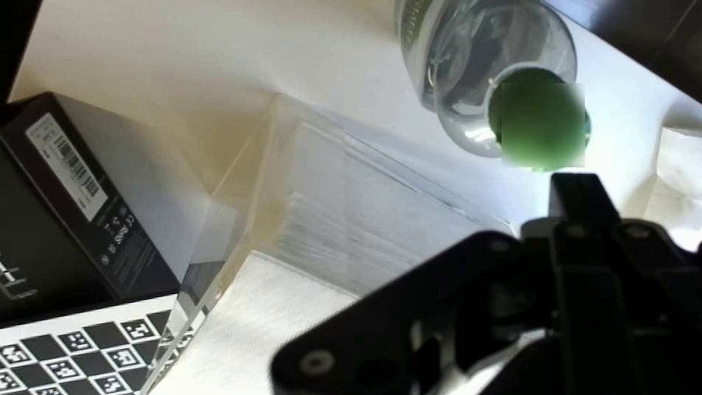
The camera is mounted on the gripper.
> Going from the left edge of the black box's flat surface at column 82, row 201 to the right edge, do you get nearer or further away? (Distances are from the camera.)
Further away
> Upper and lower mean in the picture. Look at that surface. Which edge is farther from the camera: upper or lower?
Upper
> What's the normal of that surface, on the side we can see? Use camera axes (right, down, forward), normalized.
x=0.94, y=-0.30, z=-0.16
